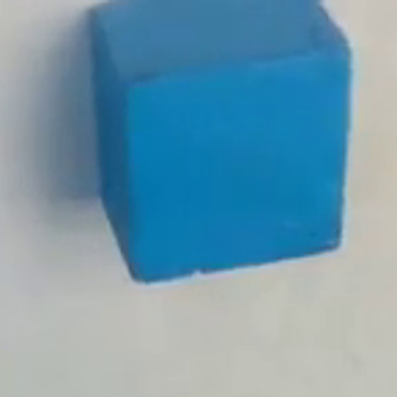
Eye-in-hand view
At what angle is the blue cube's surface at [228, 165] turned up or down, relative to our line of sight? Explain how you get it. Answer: Normal (right, down, forward): x=0.21, y=0.37, z=-0.91
Result: down by 21 deg
